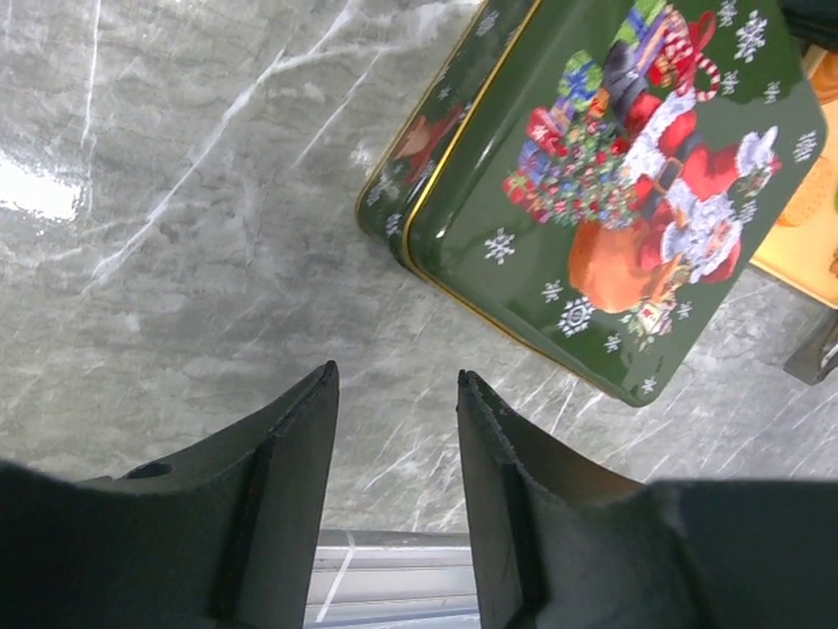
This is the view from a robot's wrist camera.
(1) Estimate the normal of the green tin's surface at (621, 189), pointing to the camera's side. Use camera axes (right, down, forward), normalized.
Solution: x=0.42, y=0.34, z=-0.84
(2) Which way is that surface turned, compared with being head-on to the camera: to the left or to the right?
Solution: right
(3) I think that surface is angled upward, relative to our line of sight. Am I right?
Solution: no
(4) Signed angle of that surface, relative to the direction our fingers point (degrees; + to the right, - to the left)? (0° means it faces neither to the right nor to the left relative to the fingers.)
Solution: 28
